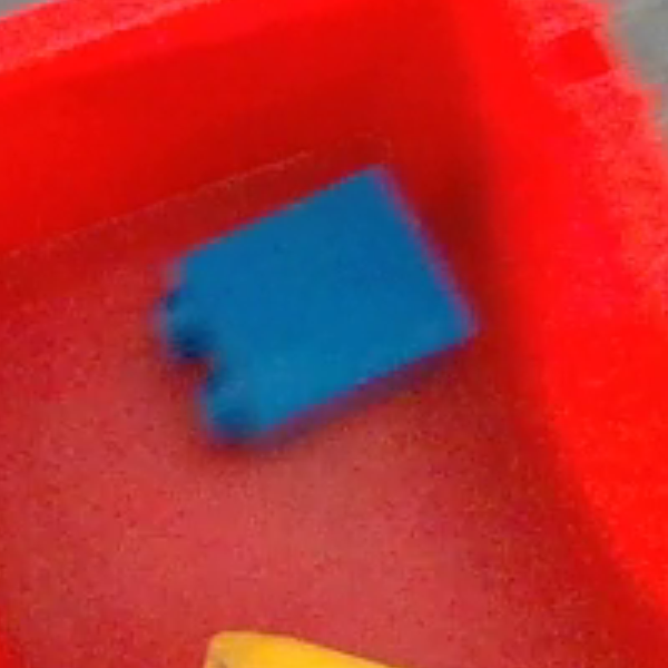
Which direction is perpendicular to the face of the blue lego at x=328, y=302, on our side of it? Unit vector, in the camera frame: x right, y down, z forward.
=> (0.11, -0.21, -0.97)
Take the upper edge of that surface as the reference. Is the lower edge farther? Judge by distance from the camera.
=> No
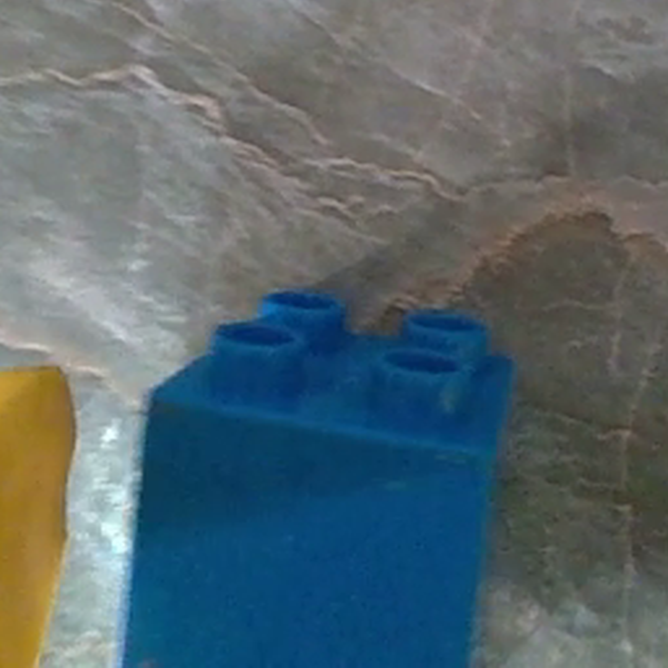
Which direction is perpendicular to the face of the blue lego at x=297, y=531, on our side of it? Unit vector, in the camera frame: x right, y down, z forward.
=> (-0.22, 0.24, -0.95)
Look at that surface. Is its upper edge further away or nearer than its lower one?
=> Nearer
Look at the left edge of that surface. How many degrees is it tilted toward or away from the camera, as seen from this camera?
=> 15 degrees away
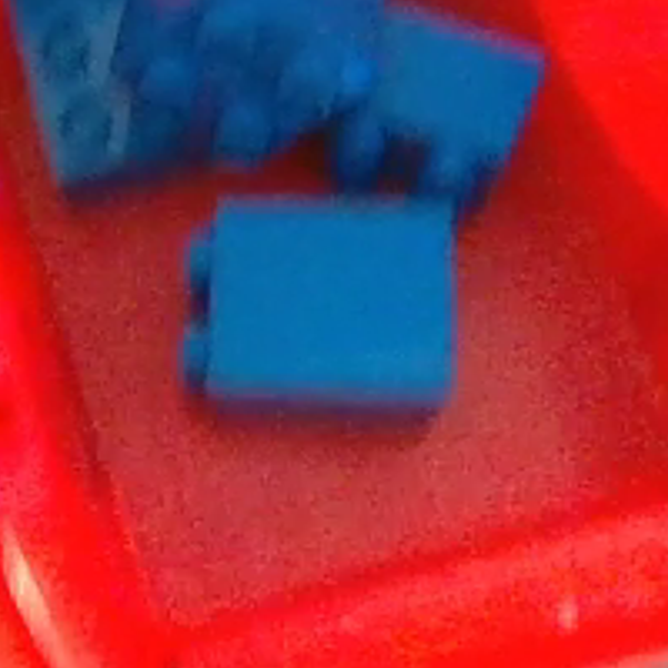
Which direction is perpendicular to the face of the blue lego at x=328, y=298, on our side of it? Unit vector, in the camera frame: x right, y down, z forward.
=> (0.06, -0.22, -0.97)
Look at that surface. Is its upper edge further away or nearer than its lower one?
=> Further away
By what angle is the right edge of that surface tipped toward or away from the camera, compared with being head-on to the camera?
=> 3 degrees away
